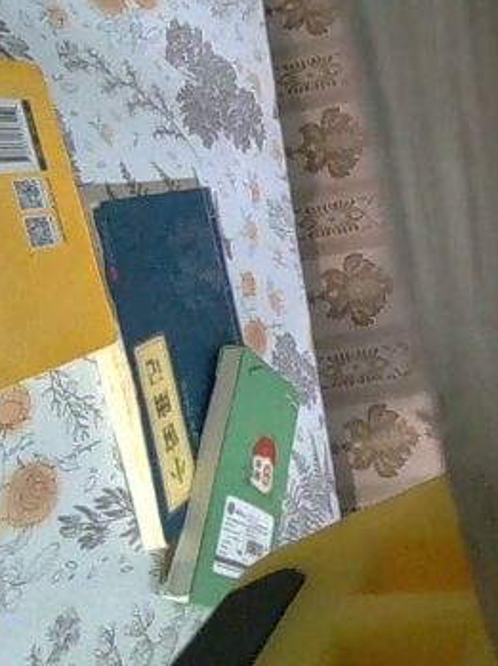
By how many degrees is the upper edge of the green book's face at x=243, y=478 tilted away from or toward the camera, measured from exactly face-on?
3° away from the camera
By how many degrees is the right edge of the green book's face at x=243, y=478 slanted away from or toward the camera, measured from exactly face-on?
60° away from the camera
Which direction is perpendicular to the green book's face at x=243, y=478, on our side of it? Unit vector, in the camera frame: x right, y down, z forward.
[0.87, -0.08, -0.49]
